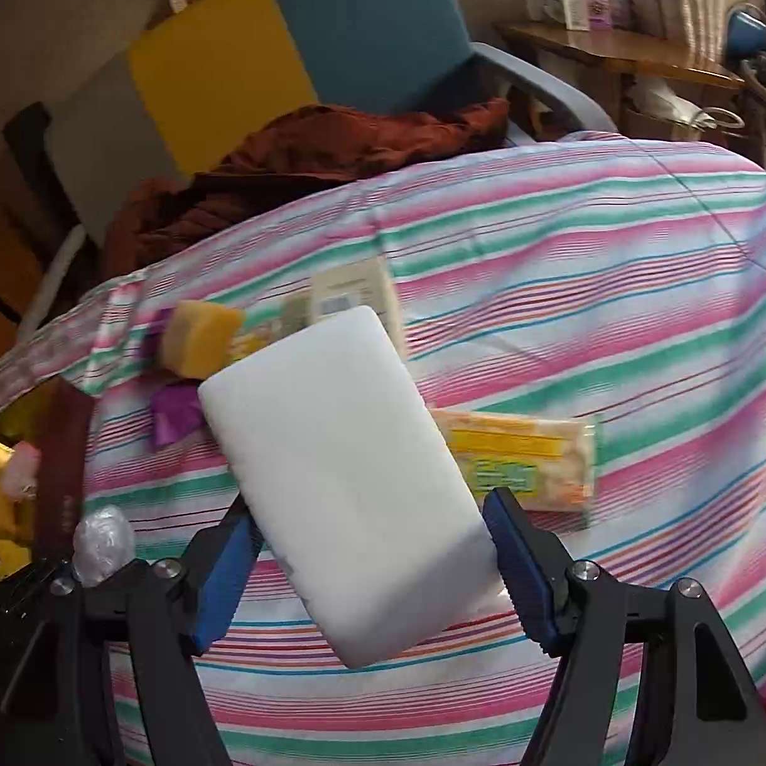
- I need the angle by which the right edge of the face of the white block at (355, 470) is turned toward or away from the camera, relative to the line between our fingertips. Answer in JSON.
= {"direction": "away", "degrees": 4}
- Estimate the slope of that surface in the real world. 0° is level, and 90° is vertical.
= 25 degrees
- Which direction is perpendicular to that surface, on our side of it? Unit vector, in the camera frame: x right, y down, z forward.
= [0.09, -0.24, -0.97]
